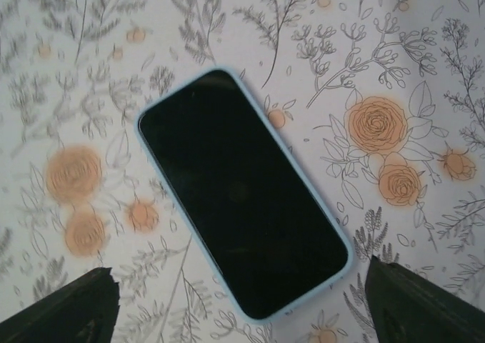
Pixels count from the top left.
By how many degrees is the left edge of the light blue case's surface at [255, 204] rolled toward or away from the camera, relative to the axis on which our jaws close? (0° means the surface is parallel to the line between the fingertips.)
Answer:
away by 1°
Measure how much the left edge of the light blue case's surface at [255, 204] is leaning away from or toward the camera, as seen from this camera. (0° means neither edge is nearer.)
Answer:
0°
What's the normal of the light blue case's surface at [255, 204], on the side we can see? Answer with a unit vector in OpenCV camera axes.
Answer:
[-0.05, -0.15, -0.99]
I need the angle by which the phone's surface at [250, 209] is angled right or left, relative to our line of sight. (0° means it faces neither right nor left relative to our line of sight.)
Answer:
left by 1°
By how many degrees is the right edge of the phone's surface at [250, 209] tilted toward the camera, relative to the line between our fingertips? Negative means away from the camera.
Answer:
1
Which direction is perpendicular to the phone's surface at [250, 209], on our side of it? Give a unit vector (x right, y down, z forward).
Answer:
[-0.05, -0.16, -0.99]
